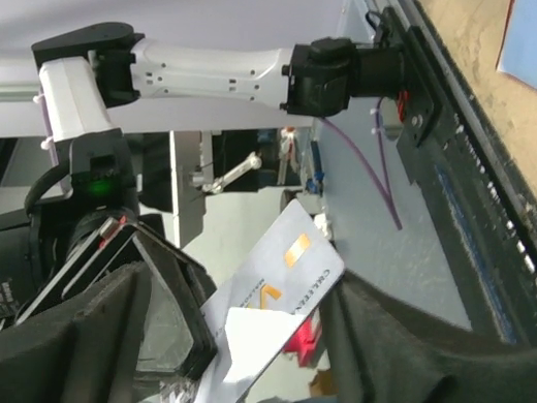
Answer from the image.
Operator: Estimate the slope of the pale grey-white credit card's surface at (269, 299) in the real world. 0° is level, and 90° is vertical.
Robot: 43 deg
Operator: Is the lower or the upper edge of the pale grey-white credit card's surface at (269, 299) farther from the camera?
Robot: Upper
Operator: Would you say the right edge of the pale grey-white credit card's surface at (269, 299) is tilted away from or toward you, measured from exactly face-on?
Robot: Toward
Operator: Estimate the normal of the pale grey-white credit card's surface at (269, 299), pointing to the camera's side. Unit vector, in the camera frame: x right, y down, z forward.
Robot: [-0.69, -0.50, -0.52]
